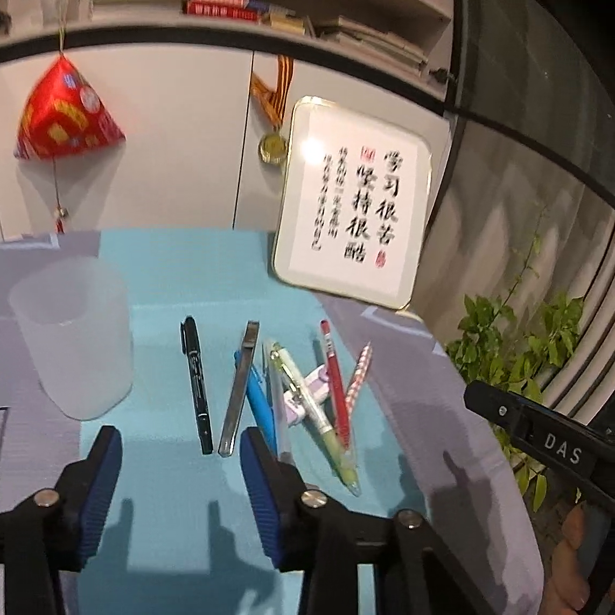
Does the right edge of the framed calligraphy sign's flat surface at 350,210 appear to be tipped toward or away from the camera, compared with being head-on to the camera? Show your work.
Normal (right, down, forward): [0.18, 0.20, -0.96]
Result: Away.
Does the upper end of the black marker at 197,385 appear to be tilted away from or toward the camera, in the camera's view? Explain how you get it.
Ends: upper 186,316; lower 208,454
Axis, lower to upper (right, down, forward): [-0.36, -0.64, 0.68]
Result: Away.
